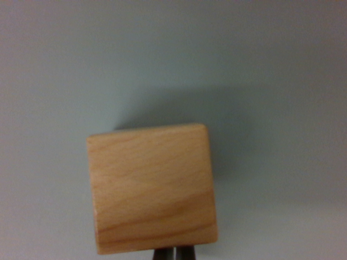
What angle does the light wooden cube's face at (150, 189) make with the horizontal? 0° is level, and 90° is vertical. 2°
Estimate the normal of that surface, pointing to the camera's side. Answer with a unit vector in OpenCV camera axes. [0.01, 0.02, -1.00]
